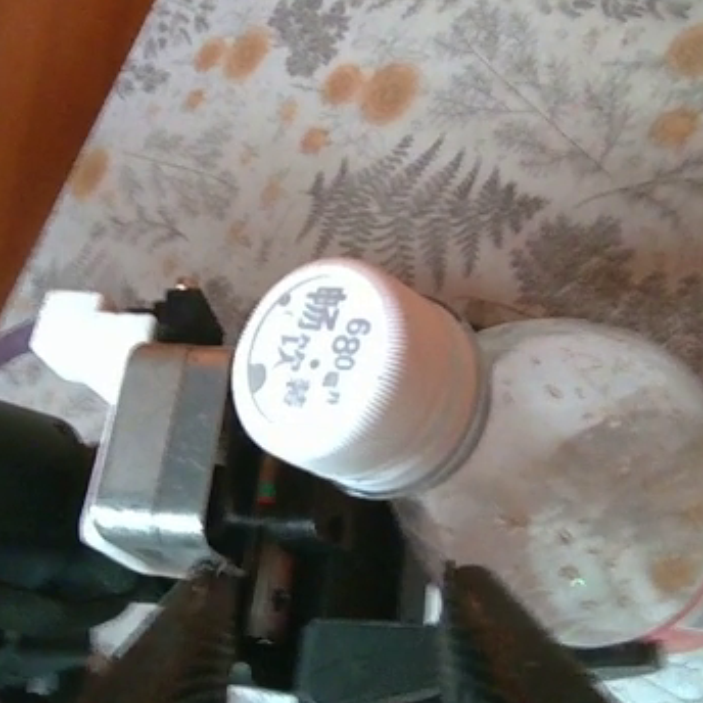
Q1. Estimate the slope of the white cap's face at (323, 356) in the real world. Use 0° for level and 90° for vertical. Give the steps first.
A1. Normal (right, down, forward): x=-0.48, y=-0.25, z=-0.84
Up: x=-0.57, y=-0.27, z=-0.78
Result: 7 deg

